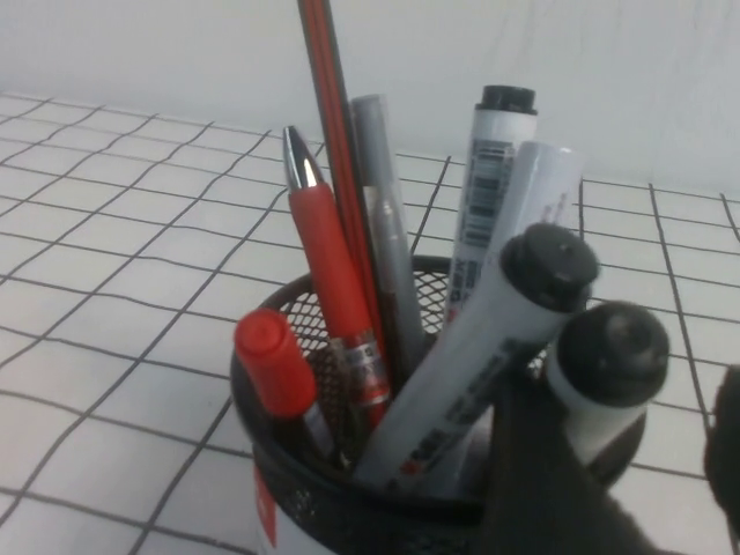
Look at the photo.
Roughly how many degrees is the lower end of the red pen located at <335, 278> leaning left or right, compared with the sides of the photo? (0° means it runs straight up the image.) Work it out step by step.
Ends: lower <382, 427>; upper <287, 127>
Result: 17° right
